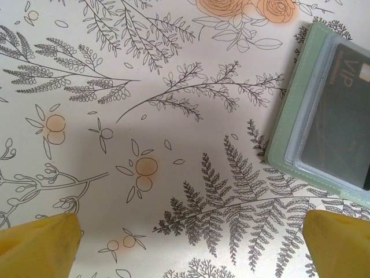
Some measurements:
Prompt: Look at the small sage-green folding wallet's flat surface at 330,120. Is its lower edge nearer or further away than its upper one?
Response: Nearer

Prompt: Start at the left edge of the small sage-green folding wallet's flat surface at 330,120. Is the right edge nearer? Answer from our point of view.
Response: No

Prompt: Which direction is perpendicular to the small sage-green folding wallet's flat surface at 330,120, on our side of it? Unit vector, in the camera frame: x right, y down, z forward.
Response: (0.08, -0.08, -0.99)

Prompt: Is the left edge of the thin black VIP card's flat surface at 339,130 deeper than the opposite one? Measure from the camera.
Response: No

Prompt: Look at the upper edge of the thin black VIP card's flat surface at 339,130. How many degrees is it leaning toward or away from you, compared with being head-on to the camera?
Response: Away from me by 8°

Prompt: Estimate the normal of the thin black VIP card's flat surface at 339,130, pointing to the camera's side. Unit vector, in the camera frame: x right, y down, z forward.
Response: (0.11, -0.07, -0.99)

